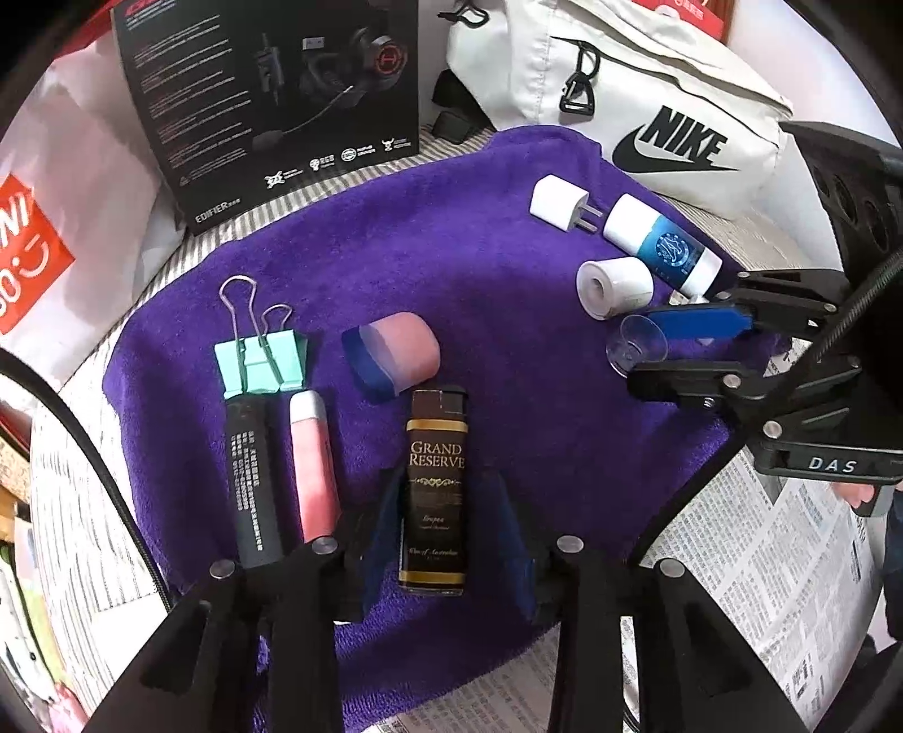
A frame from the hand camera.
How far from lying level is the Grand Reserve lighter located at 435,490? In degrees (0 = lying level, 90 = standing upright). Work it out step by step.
Ends: upper 440,385; lower 431,594
Axis, lower to upper (right, down, forward): x=0.03, y=-0.87, z=0.50
Up: x=0.04, y=-0.50, z=-0.86
Result: 0 degrees
